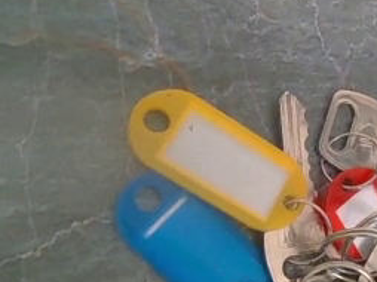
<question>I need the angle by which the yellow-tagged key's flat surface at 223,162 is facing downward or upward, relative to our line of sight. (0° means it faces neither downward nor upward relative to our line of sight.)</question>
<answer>12 degrees up</answer>
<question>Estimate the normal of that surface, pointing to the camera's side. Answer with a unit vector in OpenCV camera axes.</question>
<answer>x=0.14, y=-0.24, z=-0.96</answer>
